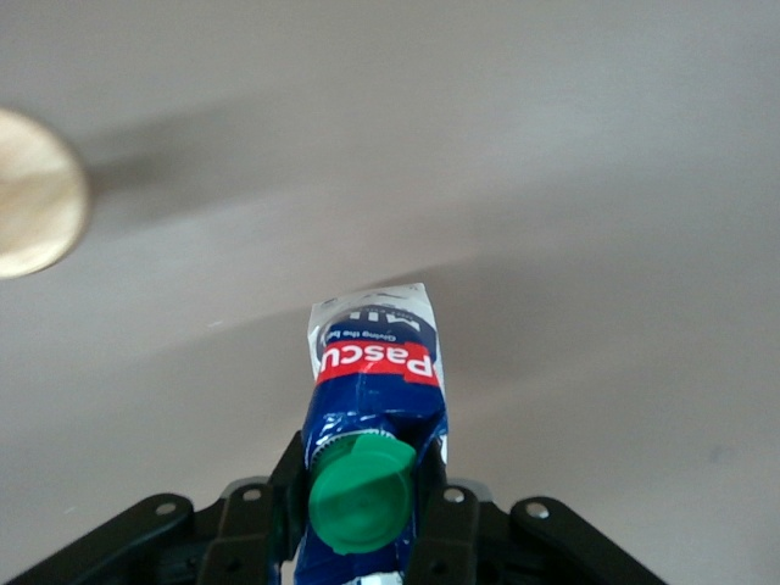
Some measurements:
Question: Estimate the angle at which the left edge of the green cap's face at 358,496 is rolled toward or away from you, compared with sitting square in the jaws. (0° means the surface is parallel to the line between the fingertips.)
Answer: Toward by 5 deg

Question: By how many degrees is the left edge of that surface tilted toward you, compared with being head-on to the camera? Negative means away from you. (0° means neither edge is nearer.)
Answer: 1

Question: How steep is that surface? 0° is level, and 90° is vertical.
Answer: 10 deg

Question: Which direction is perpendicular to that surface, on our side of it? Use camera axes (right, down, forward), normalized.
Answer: (0.07, -0.03, -1.00)

